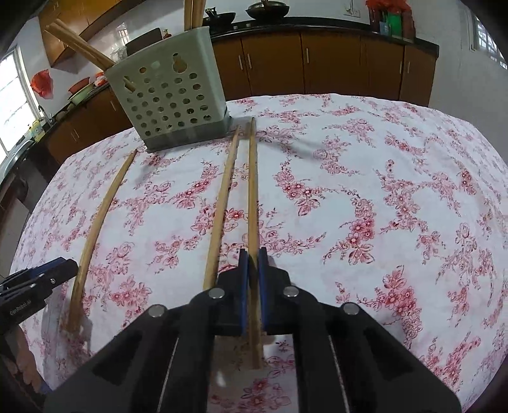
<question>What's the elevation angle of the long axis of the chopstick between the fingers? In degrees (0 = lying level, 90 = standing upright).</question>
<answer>0°</answer>
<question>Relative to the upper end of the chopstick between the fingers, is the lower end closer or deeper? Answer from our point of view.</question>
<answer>closer</answer>
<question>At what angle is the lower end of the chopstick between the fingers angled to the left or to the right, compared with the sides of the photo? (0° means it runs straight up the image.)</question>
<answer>1° right</answer>
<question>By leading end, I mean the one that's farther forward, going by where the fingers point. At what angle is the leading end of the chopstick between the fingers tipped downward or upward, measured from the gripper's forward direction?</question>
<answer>37° up</answer>
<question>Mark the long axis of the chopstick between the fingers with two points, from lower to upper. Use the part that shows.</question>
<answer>(255, 369) and (252, 117)</answer>
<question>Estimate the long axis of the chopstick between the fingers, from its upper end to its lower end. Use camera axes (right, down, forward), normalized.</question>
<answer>x=0.01, y=0.79, z=-0.62</answer>
